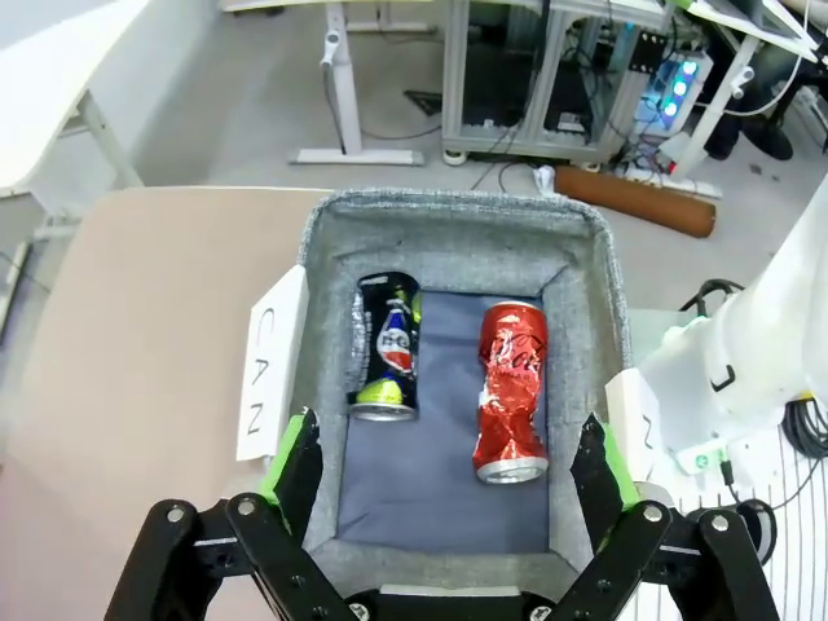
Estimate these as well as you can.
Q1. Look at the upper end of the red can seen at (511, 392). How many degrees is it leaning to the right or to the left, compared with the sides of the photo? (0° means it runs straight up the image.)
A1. right by 3°

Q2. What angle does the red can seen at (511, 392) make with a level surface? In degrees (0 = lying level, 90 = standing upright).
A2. 0°

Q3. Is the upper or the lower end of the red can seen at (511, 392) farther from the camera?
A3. upper

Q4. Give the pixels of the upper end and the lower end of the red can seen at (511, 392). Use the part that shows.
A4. (514, 302) and (505, 483)

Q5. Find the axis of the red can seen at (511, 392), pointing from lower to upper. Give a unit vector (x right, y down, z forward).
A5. [0.11, -0.89, 0.44]

